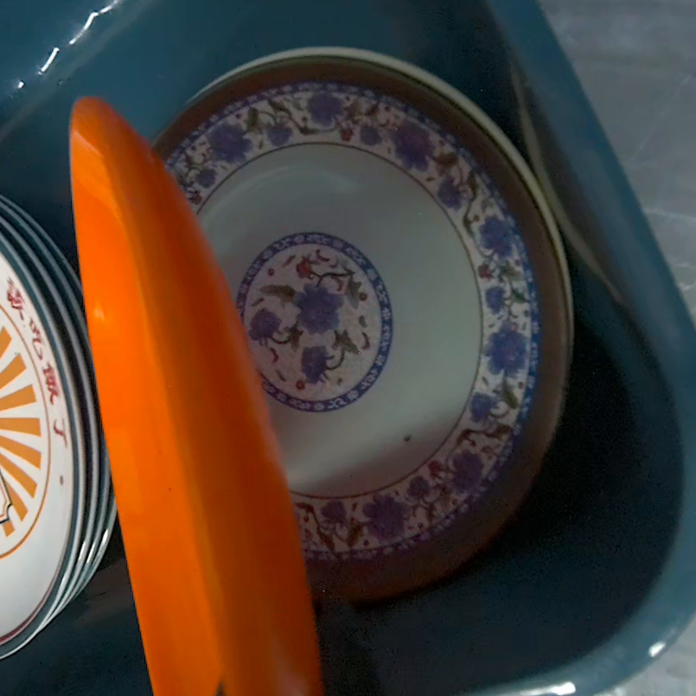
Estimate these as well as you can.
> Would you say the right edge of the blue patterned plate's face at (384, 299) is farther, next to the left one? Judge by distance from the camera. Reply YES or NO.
NO
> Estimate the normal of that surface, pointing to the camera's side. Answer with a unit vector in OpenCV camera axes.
(-0.34, 0.17, -0.93)
